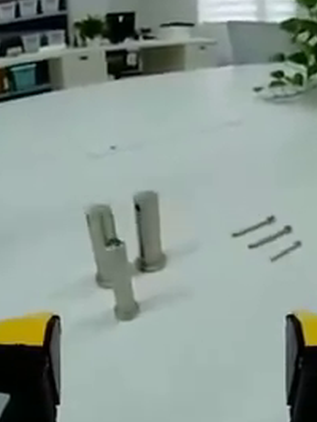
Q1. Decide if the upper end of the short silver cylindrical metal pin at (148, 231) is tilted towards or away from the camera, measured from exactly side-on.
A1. towards

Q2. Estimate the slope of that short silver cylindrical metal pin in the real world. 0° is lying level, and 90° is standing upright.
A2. 89 deg

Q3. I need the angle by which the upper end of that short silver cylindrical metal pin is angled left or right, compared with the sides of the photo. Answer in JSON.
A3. {"direction": "left", "degrees": 4}

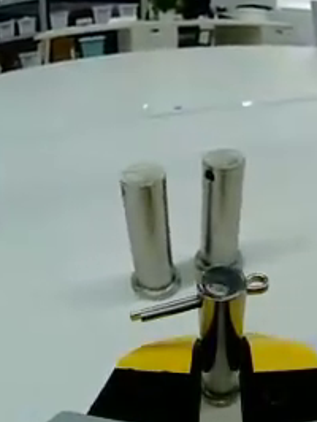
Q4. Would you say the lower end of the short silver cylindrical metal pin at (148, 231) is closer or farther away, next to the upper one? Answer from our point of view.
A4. farther away

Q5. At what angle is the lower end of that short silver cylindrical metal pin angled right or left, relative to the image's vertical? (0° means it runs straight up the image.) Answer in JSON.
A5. {"direction": "right", "degrees": 8}

